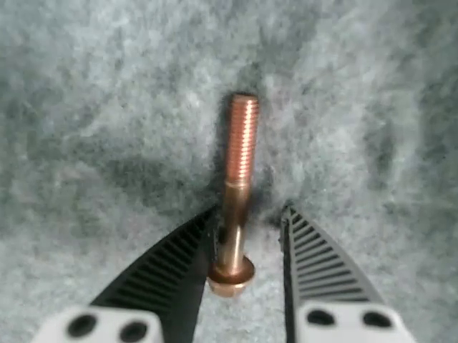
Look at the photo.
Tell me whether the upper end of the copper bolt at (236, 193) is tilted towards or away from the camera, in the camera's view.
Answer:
towards the camera
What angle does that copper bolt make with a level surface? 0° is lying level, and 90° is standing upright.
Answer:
4°
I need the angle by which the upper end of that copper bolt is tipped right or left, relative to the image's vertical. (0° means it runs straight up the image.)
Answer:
right by 5°
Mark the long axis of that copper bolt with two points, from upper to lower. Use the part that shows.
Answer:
(245, 95) and (228, 297)
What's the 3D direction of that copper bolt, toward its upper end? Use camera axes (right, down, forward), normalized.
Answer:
(0.07, -0.93, -0.37)
